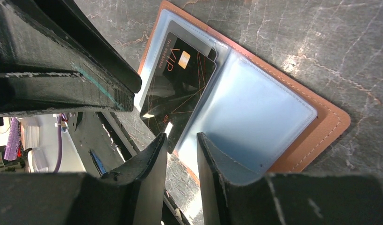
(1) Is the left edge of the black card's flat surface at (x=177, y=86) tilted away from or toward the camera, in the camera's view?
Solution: away
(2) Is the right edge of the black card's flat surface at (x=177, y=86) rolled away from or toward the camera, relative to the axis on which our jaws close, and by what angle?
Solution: toward by 44 deg
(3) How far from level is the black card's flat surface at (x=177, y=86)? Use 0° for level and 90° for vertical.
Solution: 1 deg
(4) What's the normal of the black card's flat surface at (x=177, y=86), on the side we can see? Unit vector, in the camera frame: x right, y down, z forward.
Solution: [-0.67, 0.08, -0.74]
